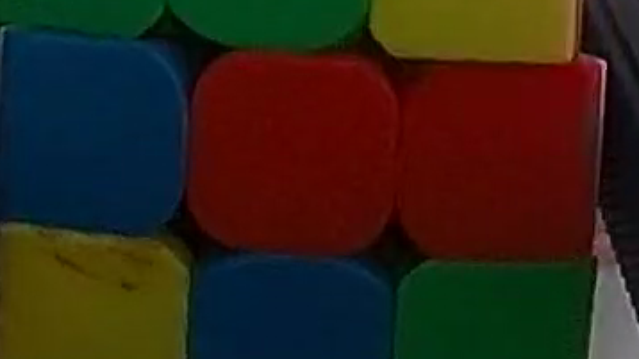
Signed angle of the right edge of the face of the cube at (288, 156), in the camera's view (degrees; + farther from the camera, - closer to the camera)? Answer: -4
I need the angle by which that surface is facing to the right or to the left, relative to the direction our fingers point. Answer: left by 3 degrees
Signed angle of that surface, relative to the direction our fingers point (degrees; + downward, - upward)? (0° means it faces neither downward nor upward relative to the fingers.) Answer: -25
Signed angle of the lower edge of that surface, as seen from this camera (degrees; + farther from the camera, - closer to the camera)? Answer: 14
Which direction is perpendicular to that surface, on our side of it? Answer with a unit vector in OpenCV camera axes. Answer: [-0.04, 0.25, -0.97]
